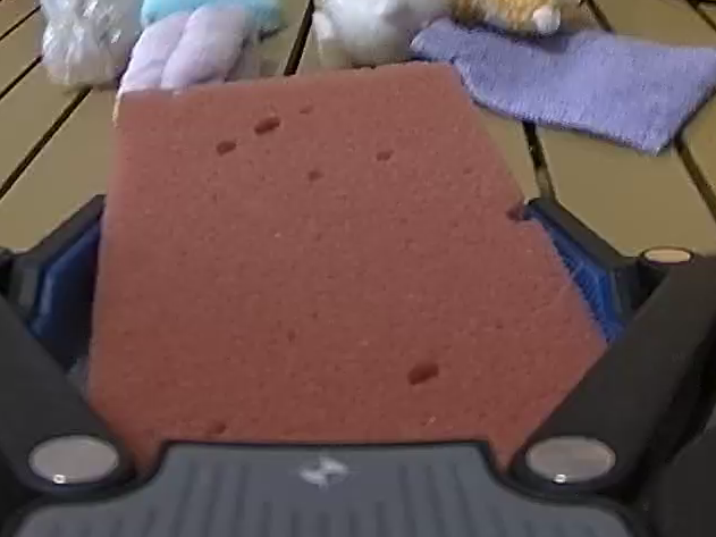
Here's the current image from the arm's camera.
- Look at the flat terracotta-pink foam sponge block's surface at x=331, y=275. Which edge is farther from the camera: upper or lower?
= the upper edge
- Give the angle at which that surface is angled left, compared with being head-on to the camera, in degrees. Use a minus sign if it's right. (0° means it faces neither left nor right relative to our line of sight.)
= 0
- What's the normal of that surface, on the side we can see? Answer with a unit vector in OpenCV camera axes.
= [0.02, -0.73, -0.68]
